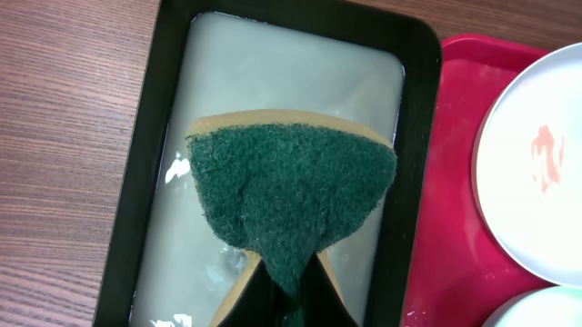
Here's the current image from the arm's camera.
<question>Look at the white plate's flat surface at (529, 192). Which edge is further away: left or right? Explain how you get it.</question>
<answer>Normal (right, down, forward): (0.08, 0.00, -1.00)
Result: Right</answer>
